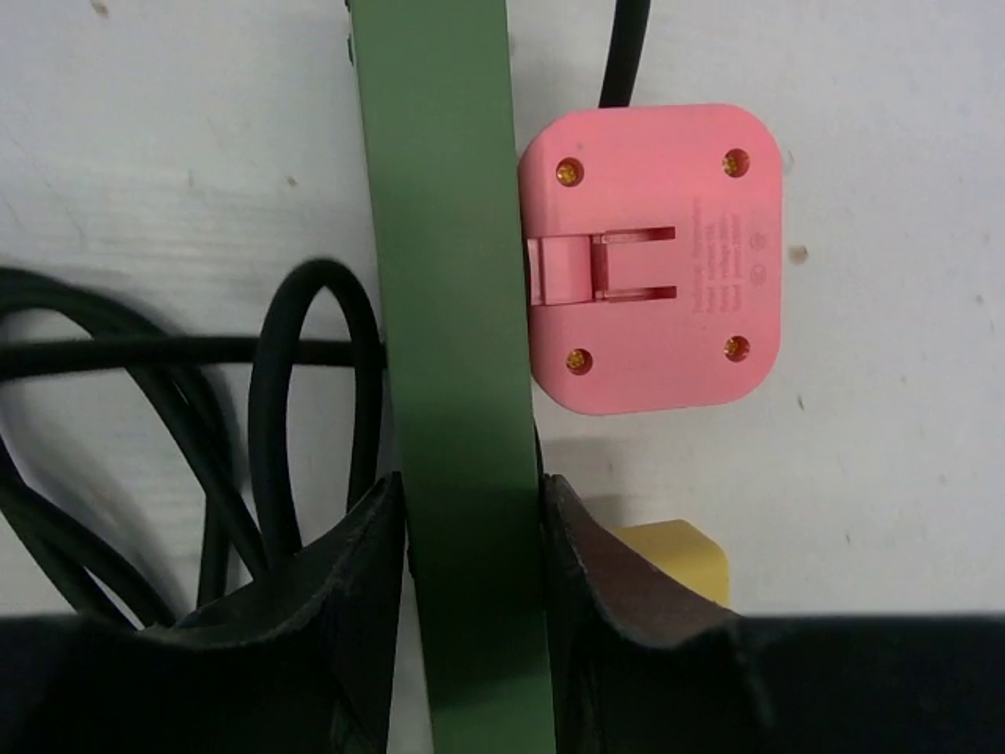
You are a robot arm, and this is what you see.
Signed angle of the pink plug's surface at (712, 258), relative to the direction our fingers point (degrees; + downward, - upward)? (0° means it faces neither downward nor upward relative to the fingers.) -39
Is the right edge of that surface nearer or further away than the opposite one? Further away
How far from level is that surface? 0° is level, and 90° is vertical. 3°
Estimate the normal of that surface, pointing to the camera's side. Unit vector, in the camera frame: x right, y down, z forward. x=0.12, y=0.15, z=-0.98
